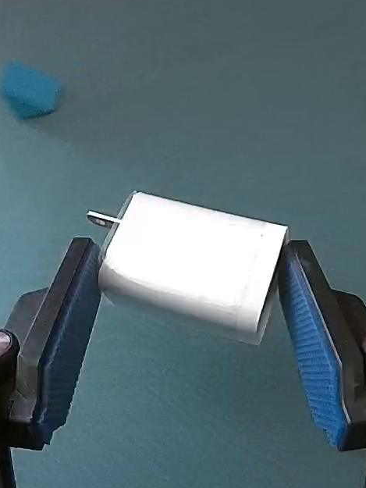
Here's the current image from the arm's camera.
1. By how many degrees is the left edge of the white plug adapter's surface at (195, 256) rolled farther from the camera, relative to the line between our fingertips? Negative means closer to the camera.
7
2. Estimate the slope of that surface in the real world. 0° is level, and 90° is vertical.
11°
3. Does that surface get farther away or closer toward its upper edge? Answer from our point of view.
farther away
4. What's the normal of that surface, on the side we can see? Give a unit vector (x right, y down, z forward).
(-0.13, -0.42, -0.90)
